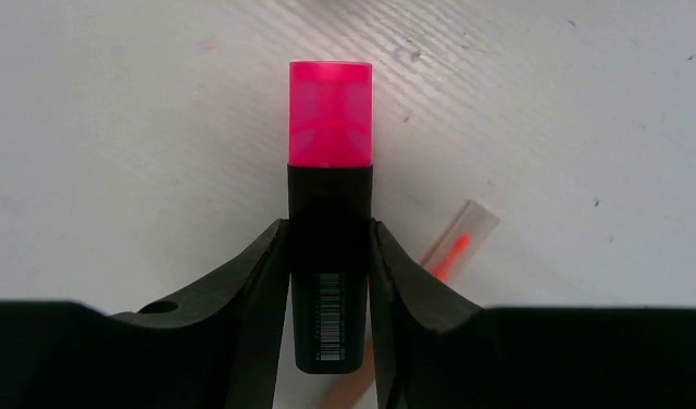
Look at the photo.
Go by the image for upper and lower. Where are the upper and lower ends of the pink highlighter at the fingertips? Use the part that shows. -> (329, 61) and (325, 373)
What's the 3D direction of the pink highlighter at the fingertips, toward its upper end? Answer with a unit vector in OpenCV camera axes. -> x=0.02, y=-0.98, z=-0.17
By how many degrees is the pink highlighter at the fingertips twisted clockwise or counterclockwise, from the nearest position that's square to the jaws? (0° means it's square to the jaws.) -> 1° clockwise
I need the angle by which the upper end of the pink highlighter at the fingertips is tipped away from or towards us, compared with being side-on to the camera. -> 13° towards us
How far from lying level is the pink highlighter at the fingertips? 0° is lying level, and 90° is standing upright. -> 4°
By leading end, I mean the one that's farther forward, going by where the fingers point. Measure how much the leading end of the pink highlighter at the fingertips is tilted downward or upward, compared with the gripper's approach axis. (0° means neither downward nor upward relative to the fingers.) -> 46° upward
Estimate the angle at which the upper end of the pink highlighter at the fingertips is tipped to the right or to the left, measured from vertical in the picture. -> 1° to the right
